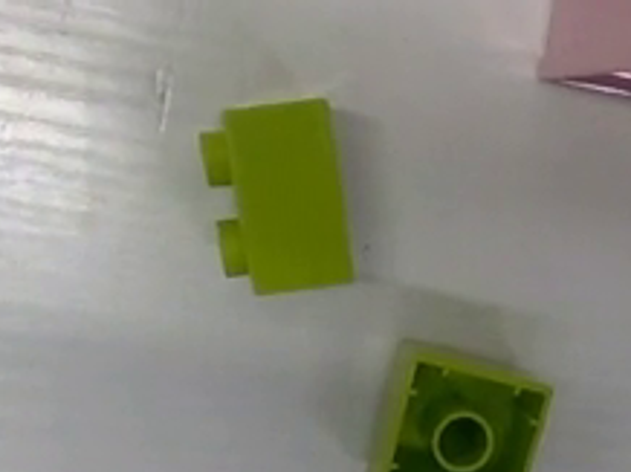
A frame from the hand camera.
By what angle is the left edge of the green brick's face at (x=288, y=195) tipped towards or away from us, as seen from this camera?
2 degrees towards us.
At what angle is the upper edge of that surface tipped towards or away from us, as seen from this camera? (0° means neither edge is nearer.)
0 degrees.
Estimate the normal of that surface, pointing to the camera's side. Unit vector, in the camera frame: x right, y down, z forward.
[0.06, 0.04, -1.00]
